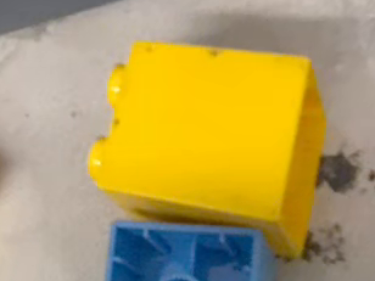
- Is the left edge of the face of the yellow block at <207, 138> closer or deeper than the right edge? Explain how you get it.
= Normal (right, down, forward): (-0.26, -0.32, -0.91)
Result: deeper
